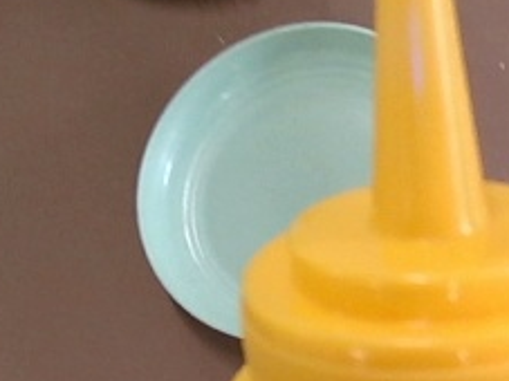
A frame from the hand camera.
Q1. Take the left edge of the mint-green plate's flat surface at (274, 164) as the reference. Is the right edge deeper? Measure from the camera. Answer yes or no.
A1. no

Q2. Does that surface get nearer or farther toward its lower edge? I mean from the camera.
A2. nearer

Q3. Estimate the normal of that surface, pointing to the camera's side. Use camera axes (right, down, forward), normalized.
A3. [-0.41, -0.37, -0.84]

